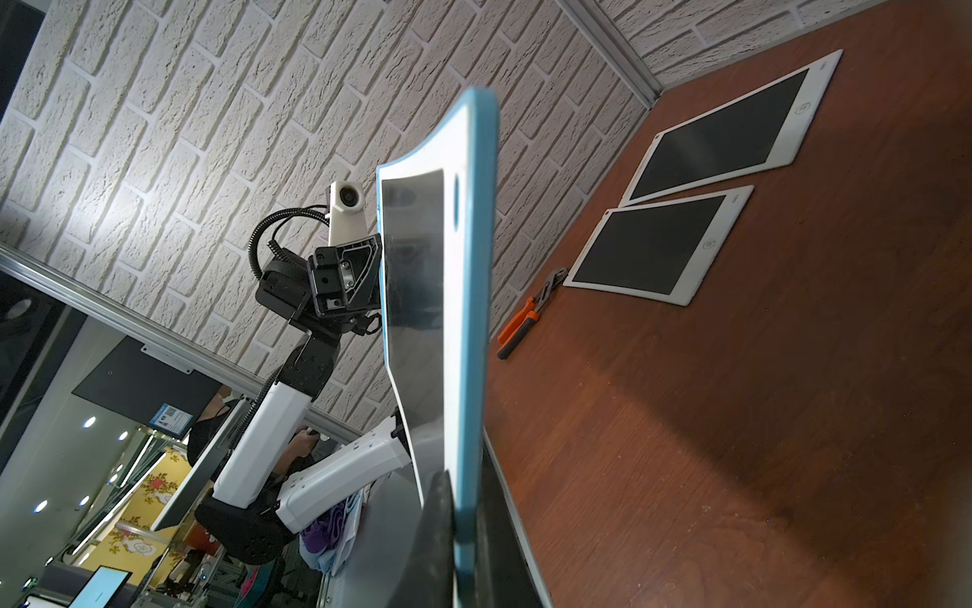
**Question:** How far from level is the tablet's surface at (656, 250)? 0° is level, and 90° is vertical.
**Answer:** 0 degrees

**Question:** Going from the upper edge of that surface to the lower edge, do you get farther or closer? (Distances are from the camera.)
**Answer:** Closer

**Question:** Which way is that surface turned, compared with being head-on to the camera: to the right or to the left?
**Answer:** Left

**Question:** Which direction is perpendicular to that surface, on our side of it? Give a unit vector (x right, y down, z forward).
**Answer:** (-0.78, -0.53, -0.35)

